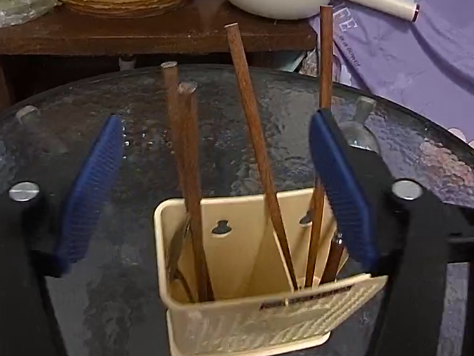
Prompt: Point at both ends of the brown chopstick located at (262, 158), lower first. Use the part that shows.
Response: (293, 290) and (229, 24)

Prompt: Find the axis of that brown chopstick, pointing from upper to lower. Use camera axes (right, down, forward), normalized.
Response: [0.23, 0.86, 0.45]

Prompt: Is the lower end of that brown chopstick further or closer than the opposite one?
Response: Further

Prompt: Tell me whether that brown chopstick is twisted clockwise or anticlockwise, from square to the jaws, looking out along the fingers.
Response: Anticlockwise

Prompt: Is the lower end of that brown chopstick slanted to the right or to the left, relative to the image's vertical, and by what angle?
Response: Right by 14°

